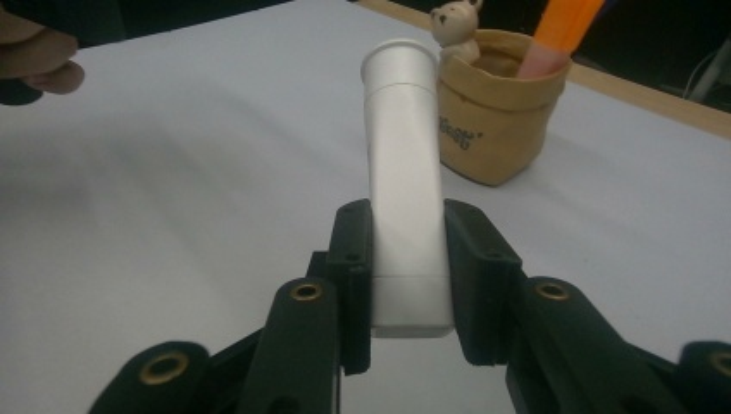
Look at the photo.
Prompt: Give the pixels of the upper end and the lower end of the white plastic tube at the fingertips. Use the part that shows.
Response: [400, 39] and [408, 337]

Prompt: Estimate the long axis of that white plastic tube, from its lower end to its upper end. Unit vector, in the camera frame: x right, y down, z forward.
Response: (0.02, -0.91, 0.41)

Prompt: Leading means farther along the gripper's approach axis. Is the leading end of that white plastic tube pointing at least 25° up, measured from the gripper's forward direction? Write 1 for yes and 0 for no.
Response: 1

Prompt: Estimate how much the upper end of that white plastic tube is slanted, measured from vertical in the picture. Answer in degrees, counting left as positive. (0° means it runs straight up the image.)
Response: 2

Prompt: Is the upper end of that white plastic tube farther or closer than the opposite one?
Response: Farther.

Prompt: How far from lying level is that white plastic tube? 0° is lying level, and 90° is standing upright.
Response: 22°.

